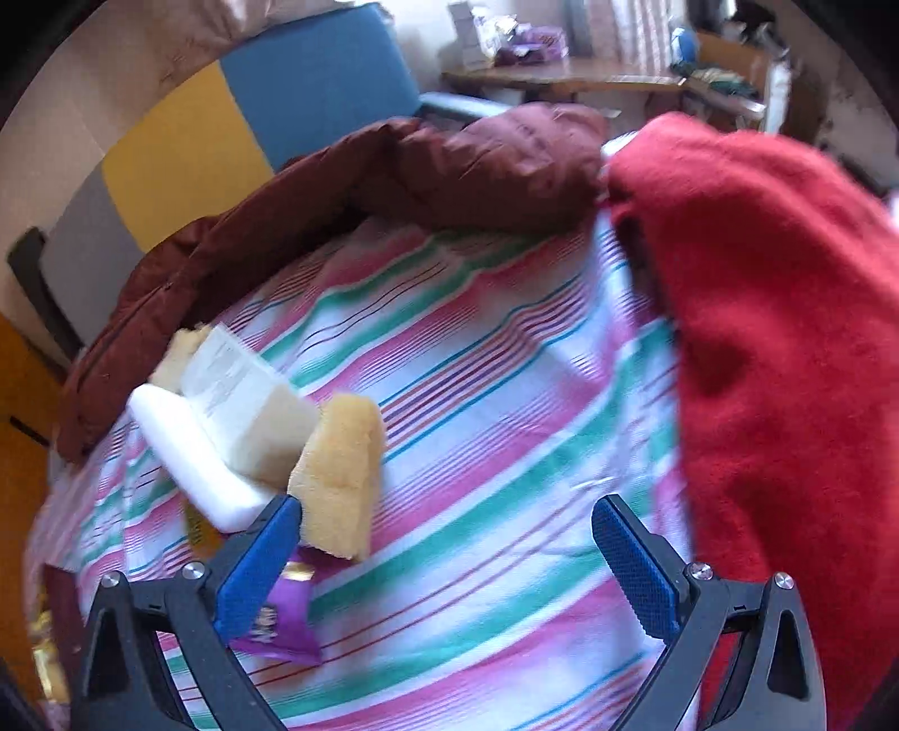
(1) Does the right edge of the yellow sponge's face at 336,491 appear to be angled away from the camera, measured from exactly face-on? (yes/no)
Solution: Yes
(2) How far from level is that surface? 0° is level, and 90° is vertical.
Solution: 43 degrees
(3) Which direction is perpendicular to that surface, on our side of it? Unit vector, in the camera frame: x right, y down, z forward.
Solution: x=0.45, y=-0.24, z=-0.86
